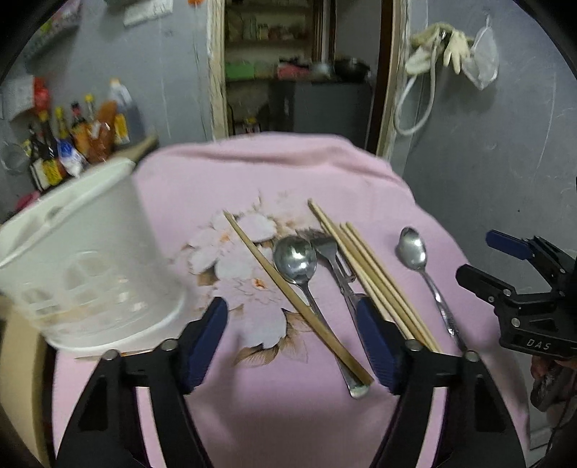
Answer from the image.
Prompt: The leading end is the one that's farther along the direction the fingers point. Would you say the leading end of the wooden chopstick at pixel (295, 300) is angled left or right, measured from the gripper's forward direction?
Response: Left.

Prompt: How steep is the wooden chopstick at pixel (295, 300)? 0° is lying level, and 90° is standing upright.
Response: 1°.

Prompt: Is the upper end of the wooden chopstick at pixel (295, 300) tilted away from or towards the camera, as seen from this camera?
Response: Away.

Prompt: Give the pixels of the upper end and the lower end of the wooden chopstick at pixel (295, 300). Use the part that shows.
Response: (224, 211) and (370, 384)

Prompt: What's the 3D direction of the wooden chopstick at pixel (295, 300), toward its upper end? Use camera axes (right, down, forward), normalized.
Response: (-0.57, -0.55, 0.61)

